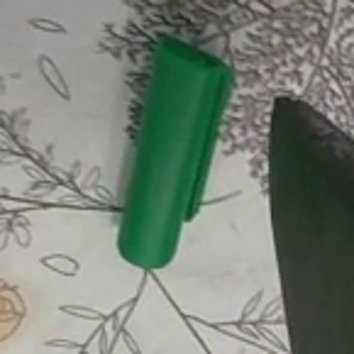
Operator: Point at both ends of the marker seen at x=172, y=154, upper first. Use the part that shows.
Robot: x=201, y=44 and x=143, y=267
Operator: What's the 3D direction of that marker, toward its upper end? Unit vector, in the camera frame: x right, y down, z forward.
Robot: (0.23, -0.84, -0.49)
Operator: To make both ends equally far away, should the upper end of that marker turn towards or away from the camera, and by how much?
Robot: turn it 28 degrees away from the camera
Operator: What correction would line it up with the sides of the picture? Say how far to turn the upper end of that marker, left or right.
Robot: turn it 14 degrees left
